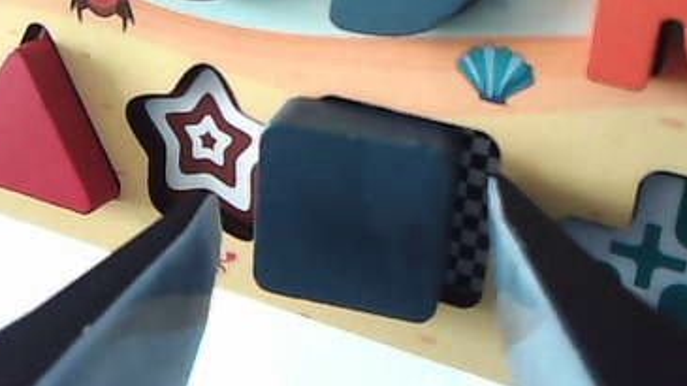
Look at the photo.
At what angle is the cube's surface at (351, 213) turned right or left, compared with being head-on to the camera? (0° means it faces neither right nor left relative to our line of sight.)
17° left
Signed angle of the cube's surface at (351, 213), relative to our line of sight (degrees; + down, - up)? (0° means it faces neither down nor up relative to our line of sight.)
26
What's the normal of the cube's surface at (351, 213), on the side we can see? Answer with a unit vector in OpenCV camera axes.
[-0.27, 0.41, -0.87]
